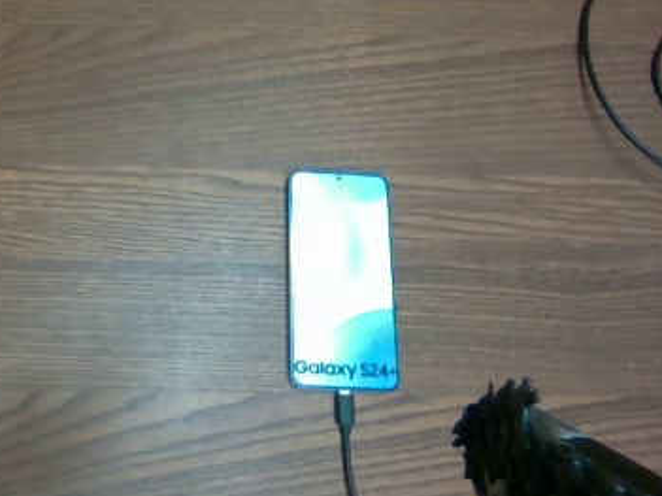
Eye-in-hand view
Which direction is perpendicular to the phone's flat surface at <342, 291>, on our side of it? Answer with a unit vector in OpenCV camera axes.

x=0.29, y=-0.22, z=-0.93

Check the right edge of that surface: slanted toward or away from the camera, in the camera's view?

Away from the camera

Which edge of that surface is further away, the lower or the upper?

The upper edge

